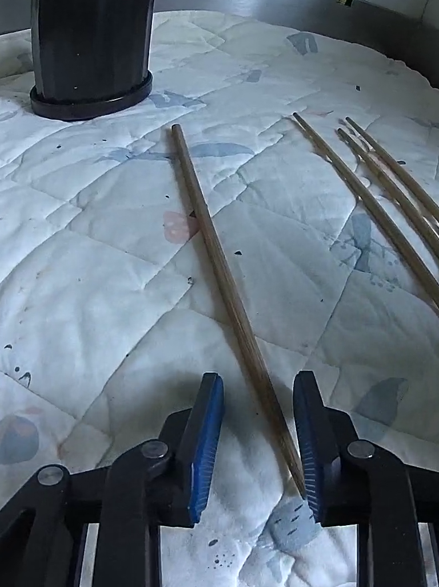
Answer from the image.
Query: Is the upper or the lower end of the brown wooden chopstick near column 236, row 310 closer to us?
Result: lower
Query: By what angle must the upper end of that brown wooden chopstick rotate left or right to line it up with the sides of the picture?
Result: turn it 20° right
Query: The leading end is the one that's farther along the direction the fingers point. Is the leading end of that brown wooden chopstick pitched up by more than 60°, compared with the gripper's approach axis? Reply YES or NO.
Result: NO
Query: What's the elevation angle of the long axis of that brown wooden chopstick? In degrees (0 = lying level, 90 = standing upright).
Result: 0°
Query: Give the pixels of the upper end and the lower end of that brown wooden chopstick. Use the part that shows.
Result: column 173, row 124 and column 304, row 494
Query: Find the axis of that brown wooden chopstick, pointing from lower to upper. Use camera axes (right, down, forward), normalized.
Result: [-0.27, -0.80, 0.53]
